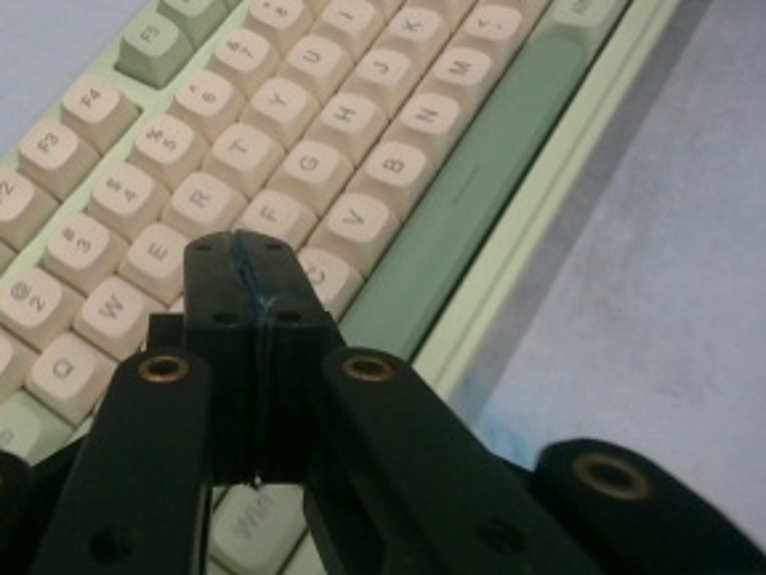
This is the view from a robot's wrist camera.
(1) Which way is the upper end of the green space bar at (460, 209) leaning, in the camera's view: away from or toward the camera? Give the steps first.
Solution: Ends: upper (572, 31); lower (369, 354)
Axis, lower to upper (right, down, forward): [0.47, -0.76, 0.44]
Result: away
